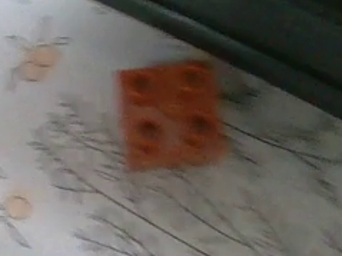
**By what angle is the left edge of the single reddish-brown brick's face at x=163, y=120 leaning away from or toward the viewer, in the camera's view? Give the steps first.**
Normal (right, down, forward): (0.07, -0.24, -0.97)
Result: 3 deg toward

